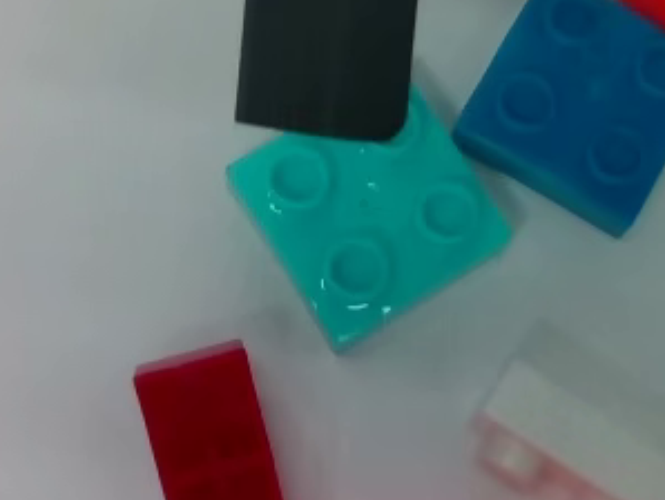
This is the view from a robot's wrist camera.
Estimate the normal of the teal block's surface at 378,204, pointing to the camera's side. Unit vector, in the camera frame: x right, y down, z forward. (0.04, -0.16, -0.99)
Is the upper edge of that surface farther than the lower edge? Yes
